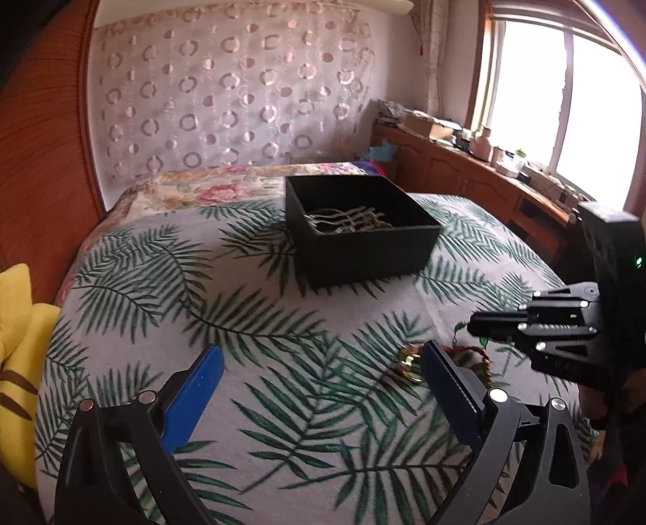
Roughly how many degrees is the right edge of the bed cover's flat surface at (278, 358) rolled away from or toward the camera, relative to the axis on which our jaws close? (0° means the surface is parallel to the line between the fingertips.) Away by 4 degrees.
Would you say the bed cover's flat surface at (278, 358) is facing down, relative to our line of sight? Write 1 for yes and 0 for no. 0
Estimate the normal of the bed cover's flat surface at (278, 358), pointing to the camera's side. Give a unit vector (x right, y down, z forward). [0.09, -0.77, -0.63]
